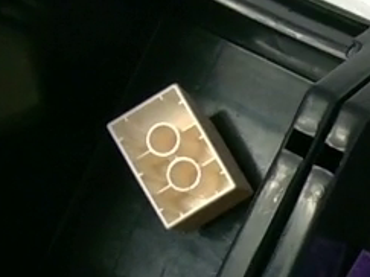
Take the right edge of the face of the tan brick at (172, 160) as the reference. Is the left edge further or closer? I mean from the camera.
further
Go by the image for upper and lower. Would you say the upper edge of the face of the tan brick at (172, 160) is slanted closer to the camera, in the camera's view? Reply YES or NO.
NO
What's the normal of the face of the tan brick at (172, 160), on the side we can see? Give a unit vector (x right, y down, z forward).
(-0.45, -0.18, -0.87)
